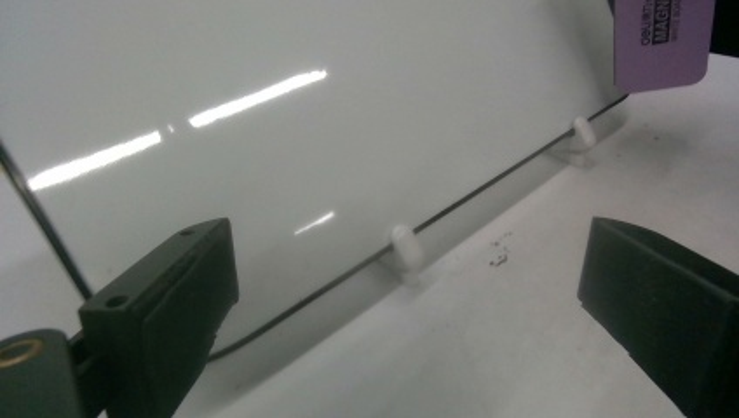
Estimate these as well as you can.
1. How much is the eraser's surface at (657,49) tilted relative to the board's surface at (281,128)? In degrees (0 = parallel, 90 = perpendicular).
46°.
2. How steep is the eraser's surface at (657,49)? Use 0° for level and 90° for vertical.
73°.
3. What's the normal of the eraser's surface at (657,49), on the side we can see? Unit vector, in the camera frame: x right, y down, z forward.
[-0.14, 0.43, -0.89]
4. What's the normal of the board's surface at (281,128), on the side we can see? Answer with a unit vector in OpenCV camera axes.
[0.44, -0.09, -0.89]
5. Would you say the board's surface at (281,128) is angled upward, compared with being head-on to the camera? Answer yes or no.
Yes.
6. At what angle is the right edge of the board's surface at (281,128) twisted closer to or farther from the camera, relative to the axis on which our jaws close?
26° farther.
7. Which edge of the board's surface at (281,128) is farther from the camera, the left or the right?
Right.
